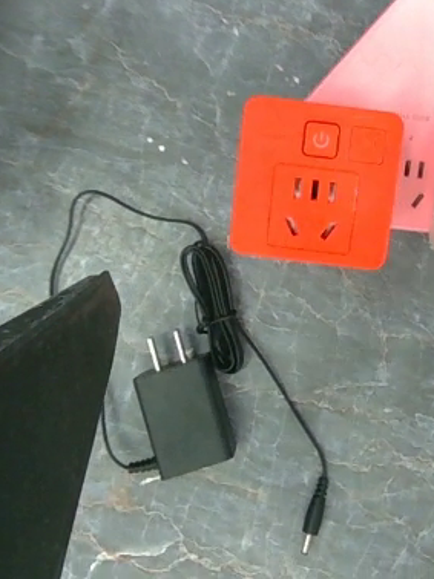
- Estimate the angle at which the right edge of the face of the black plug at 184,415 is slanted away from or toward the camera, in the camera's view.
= 8 degrees toward
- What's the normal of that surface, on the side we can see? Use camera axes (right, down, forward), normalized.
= (-0.09, 0.01, -1.00)
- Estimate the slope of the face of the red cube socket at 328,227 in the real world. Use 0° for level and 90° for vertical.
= 14 degrees
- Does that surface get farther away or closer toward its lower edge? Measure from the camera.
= Farther away
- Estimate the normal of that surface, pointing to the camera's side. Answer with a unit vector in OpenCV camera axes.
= (-0.15, 0.24, -0.96)
